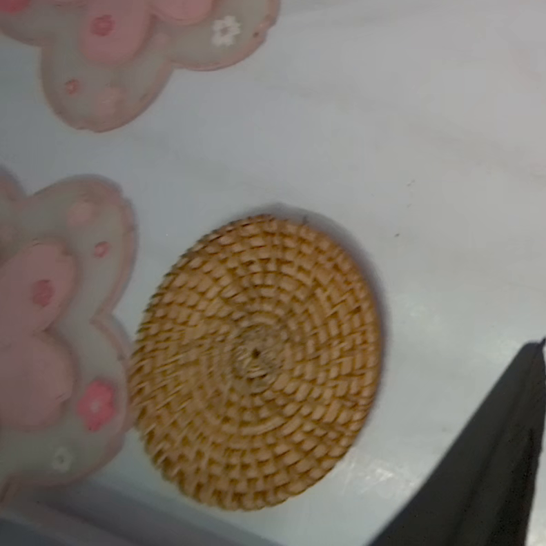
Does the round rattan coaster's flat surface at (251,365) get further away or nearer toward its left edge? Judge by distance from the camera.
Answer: Further away
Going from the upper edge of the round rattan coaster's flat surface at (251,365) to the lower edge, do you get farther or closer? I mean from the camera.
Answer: Farther
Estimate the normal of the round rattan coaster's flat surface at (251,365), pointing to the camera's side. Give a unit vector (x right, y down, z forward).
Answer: (-0.67, 0.08, -0.74)
